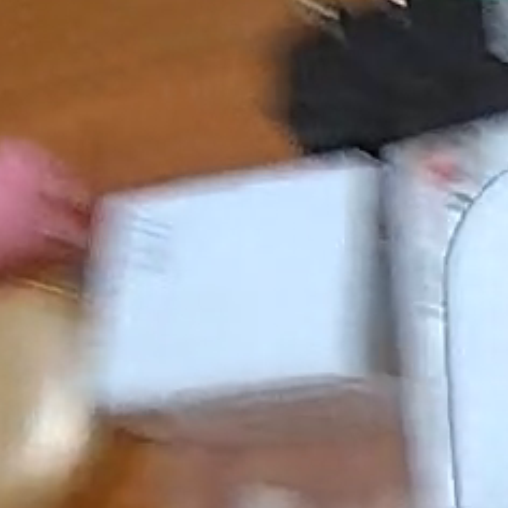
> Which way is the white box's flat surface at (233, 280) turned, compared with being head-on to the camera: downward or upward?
Up.
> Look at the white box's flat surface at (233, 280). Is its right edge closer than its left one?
Yes.
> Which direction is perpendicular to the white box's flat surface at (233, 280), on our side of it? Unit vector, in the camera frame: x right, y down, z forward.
[-0.47, -0.40, -0.79]
